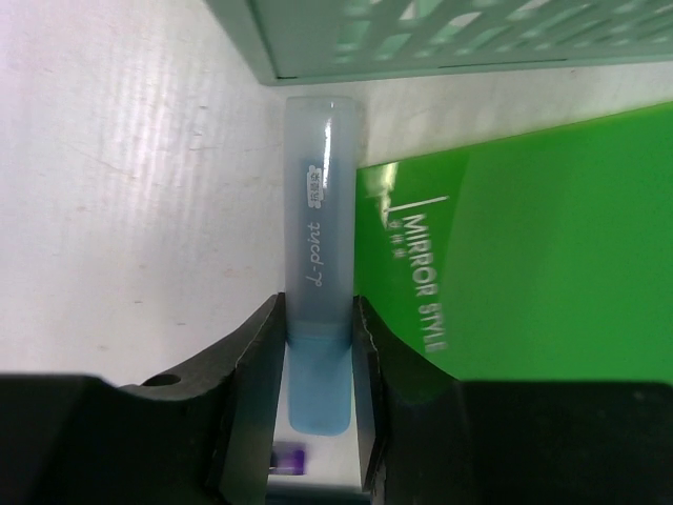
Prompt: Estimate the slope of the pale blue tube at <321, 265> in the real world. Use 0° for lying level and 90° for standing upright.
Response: 2°.

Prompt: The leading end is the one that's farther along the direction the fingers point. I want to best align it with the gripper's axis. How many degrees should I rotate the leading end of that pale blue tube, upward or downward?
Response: Turn it down by 51°.

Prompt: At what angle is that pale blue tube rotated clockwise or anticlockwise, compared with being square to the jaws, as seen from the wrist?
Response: Clockwise by 1°.

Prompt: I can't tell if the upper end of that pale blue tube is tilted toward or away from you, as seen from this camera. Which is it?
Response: Toward.

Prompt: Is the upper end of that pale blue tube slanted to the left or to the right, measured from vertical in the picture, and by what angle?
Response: Right by 1°.

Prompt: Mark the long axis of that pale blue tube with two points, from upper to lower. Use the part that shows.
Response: <323, 97> and <319, 435>

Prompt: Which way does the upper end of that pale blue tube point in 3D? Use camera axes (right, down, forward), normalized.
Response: (0.02, -0.98, -0.20)

